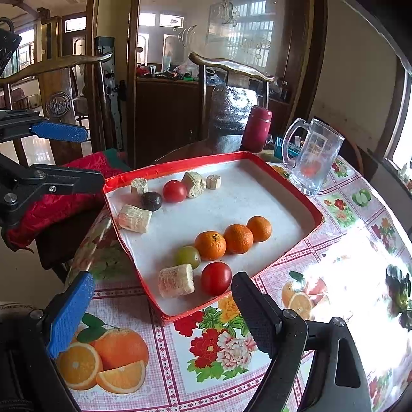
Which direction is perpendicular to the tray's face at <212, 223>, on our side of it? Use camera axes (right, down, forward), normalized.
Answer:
(0.21, -0.72, -0.66)
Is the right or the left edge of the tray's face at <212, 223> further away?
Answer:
Right.
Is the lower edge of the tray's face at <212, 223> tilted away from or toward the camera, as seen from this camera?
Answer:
Toward.
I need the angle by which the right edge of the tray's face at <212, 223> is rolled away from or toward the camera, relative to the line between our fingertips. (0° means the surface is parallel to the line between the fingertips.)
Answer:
Away by 3 deg.
